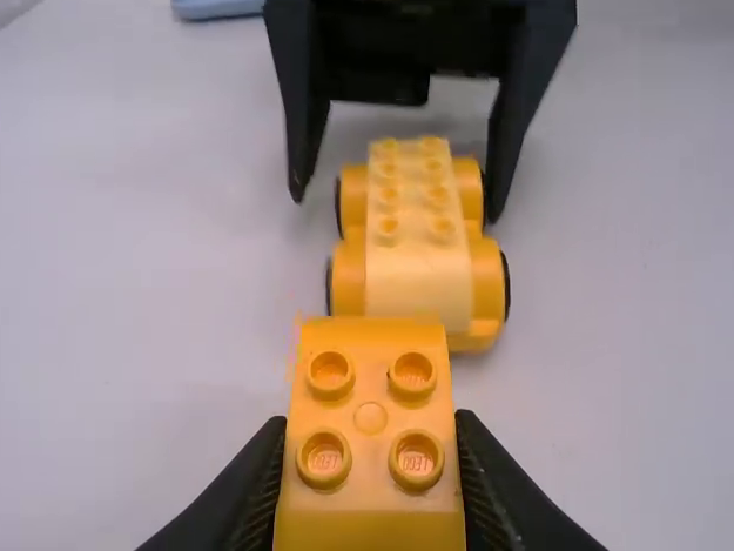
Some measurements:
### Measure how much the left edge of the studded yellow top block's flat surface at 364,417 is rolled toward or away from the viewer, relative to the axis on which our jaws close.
0 degrees

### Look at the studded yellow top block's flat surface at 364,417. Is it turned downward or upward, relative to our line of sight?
up

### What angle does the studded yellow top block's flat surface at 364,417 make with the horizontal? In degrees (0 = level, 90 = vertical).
4 degrees

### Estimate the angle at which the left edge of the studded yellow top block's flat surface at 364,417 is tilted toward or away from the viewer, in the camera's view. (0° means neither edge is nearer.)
0 degrees

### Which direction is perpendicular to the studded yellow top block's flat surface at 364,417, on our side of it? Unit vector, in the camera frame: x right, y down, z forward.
(0.00, -0.65, -0.76)

